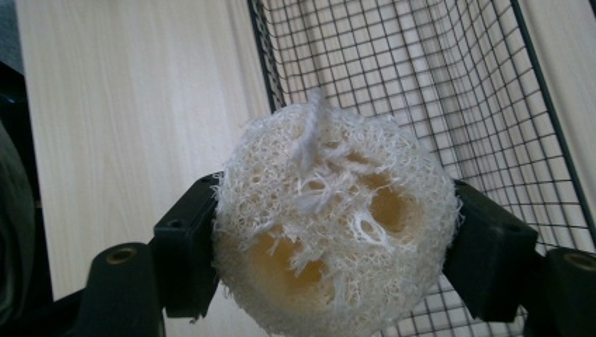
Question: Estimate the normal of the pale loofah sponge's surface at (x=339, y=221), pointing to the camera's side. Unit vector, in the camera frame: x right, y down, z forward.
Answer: [-0.04, 0.14, -0.99]

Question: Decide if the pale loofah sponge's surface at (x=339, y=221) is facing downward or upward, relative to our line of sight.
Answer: Down

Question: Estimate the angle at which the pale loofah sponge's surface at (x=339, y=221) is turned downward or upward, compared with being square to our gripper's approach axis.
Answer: 10 deg up

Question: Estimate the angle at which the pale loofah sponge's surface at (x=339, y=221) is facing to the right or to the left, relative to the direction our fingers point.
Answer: 3 deg left

